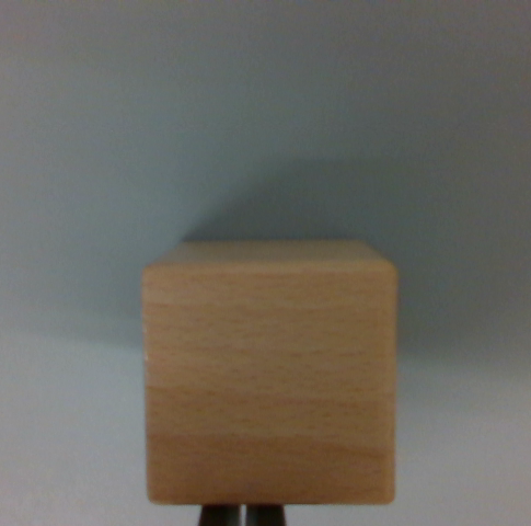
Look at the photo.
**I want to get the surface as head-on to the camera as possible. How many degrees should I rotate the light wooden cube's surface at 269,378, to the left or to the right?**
0 degrees

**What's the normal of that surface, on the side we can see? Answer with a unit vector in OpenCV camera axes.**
(-0.01, 0.06, -1.00)

